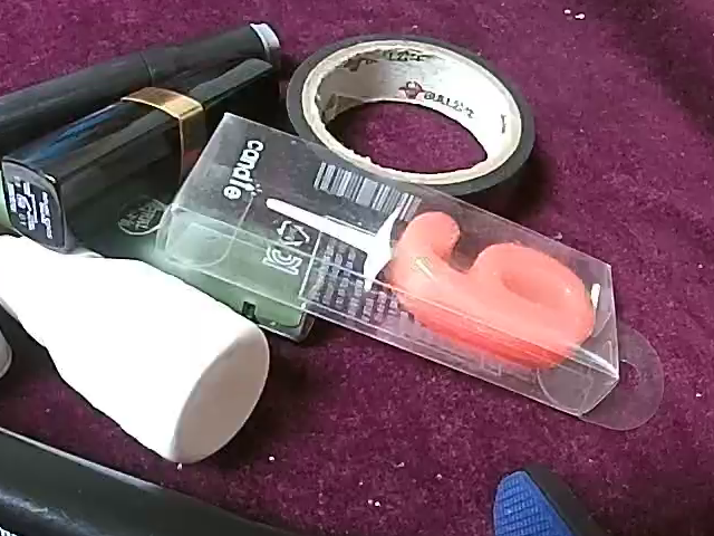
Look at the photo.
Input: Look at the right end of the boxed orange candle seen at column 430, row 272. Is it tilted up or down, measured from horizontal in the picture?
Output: down
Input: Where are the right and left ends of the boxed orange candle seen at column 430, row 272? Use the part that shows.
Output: column 669, row 382 and column 184, row 169
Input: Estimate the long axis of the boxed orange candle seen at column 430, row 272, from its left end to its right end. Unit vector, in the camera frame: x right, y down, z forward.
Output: [0.92, 0.39, 0.01]
